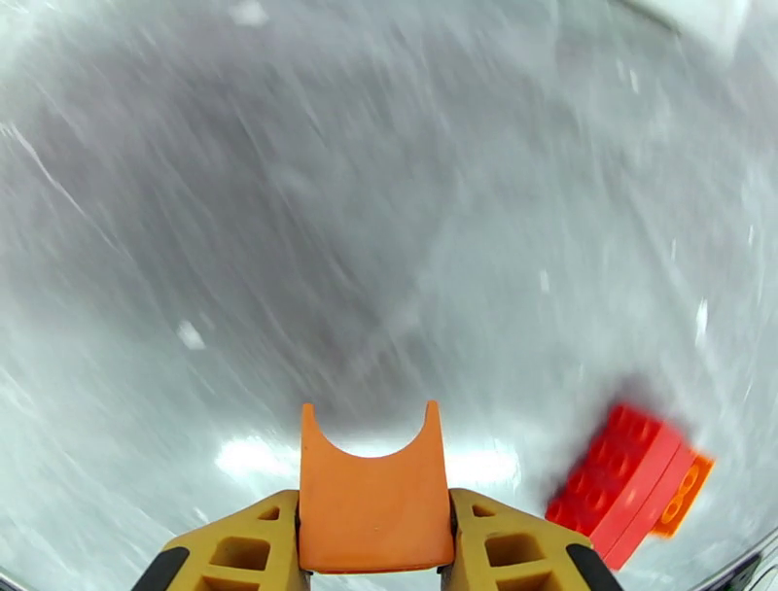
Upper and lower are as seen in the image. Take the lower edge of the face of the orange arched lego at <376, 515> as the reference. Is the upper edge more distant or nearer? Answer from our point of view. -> More distant.
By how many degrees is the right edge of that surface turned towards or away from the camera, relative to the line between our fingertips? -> Away from the camera by 1°.
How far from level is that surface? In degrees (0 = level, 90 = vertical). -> 44°.
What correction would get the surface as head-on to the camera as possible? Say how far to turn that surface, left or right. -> Turn it left by 2°.
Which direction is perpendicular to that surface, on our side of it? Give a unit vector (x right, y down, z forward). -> x=0.06, y=-0.65, z=-0.76
